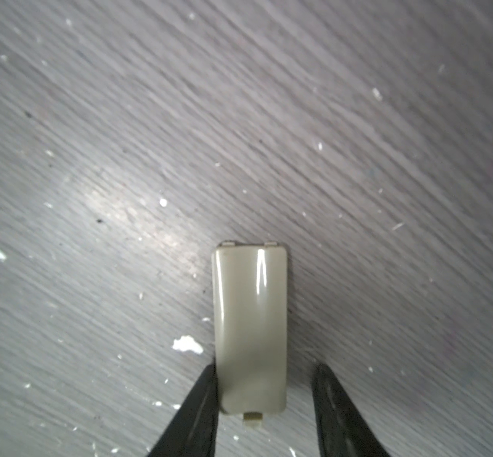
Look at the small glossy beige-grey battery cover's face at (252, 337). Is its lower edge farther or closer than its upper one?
farther
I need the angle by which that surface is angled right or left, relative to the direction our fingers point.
0°
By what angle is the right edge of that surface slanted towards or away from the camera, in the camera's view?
towards by 3°
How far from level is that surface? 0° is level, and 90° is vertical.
7°
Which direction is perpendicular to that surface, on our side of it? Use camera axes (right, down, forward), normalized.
(-0.08, 0.17, -0.98)
